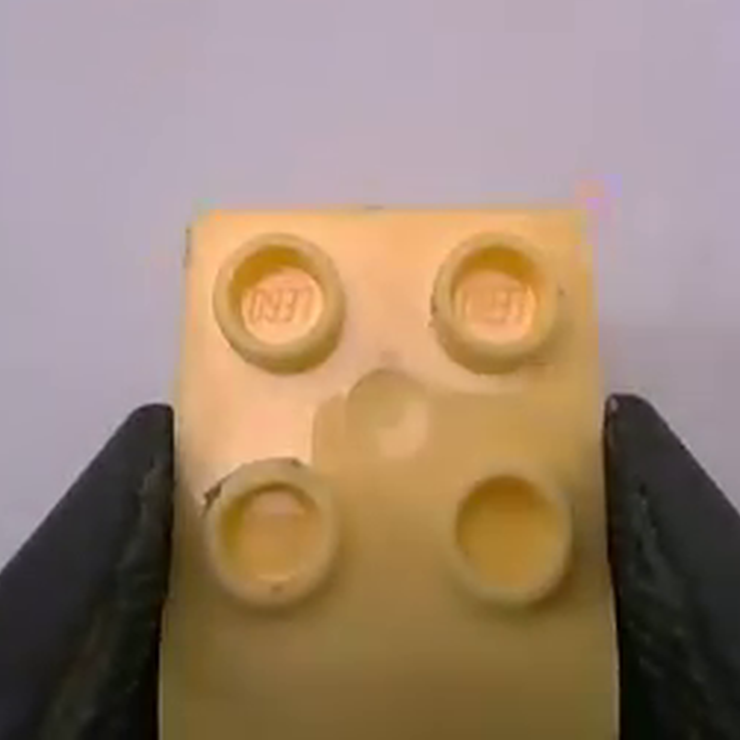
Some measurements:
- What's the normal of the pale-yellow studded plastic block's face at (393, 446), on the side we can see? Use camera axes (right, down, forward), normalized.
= (-0.04, -0.15, -0.99)
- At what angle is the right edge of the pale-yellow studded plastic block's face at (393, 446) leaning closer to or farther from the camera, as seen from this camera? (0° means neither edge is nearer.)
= closer by 1°
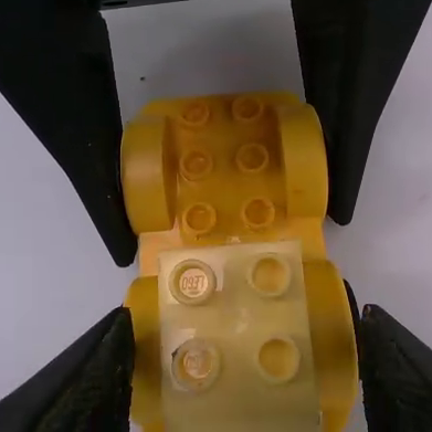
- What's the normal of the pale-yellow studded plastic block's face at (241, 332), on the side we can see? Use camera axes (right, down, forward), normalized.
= (-0.11, -0.16, -0.98)
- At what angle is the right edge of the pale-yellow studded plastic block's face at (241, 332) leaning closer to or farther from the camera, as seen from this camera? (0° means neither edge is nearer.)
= closer by 3°
